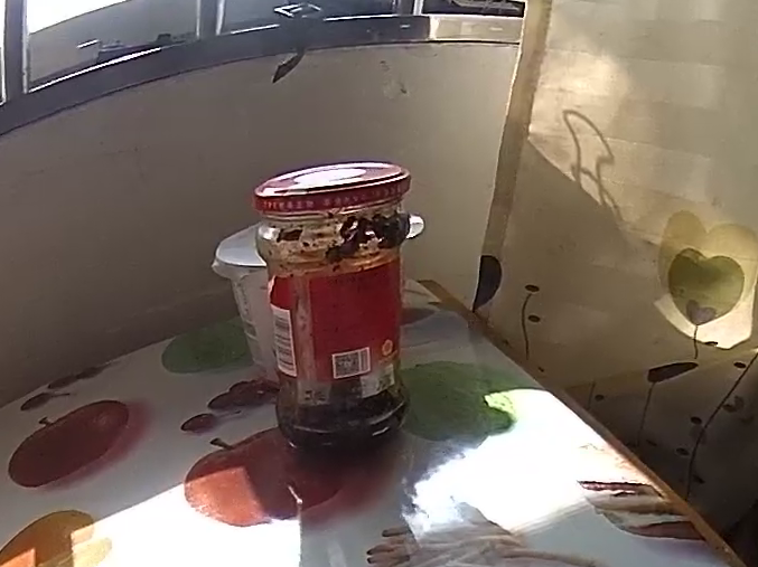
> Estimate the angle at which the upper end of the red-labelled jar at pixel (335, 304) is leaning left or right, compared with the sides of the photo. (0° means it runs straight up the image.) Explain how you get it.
Ends: upper (334, 163); lower (344, 446)
Result: 2° left
